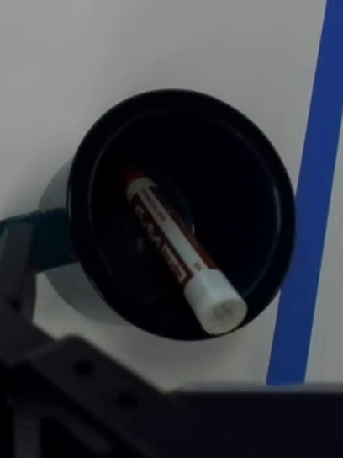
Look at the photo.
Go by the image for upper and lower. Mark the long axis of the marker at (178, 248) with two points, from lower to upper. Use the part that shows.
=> (232, 329) and (126, 171)
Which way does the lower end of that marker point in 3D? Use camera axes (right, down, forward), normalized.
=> (0.40, 0.58, -0.71)
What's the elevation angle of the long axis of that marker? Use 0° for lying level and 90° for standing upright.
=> 47°
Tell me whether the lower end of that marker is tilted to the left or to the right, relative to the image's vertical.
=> right
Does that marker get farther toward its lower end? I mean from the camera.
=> no
